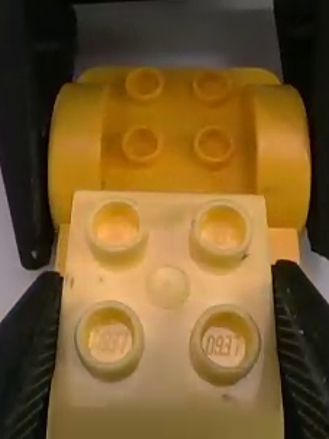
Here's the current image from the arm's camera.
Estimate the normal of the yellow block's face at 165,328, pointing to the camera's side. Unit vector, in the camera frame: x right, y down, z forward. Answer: [0.00, -0.30, -0.95]
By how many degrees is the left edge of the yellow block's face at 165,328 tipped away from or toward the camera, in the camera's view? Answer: 0°
